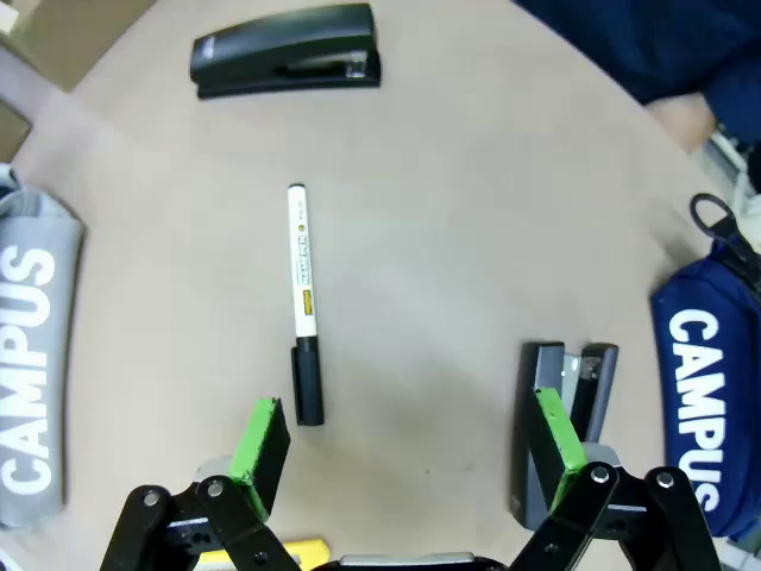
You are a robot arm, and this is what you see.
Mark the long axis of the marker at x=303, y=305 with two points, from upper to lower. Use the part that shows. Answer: x=298, y=184 and x=311, y=425
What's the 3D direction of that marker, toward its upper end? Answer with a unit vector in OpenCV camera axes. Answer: x=-0.08, y=-0.98, z=0.16
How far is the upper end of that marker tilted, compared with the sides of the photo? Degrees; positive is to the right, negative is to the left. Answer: -3
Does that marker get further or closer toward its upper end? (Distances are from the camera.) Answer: further
